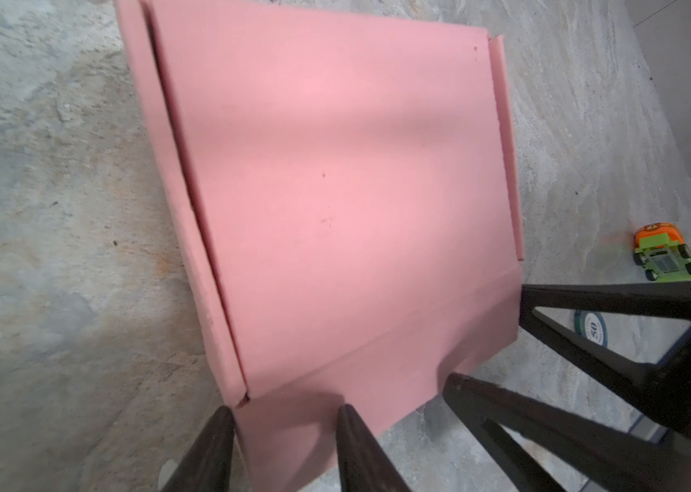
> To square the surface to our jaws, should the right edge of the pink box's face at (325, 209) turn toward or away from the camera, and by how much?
turn it toward the camera by 25°
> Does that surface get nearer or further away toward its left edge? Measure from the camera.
nearer
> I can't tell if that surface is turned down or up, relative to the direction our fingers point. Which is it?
up
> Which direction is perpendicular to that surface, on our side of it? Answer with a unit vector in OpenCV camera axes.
(0.62, -0.02, -0.79)
